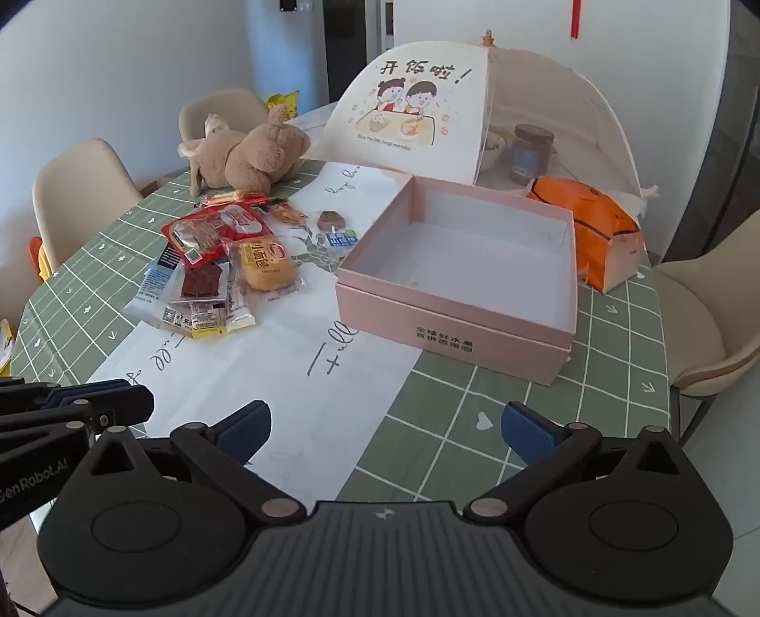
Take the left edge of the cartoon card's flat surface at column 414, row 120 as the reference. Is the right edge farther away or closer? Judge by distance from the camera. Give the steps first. Normal (right, down, forward): [-0.58, 0.00, -0.81]
Result: Closer.
